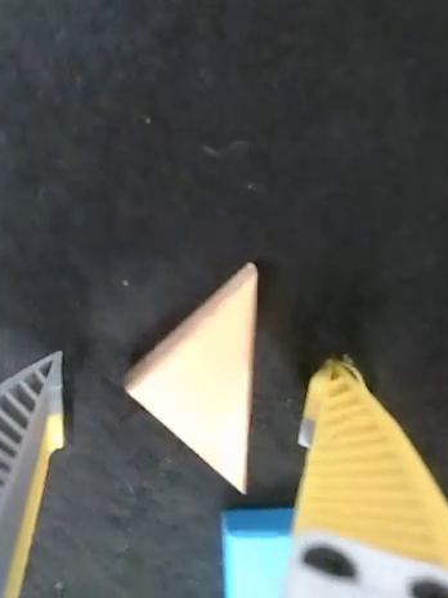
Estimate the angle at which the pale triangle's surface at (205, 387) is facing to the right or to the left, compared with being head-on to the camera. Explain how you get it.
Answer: Normal (right, down, forward): [0.13, 0.34, -0.93]
Result: Right by 6°.
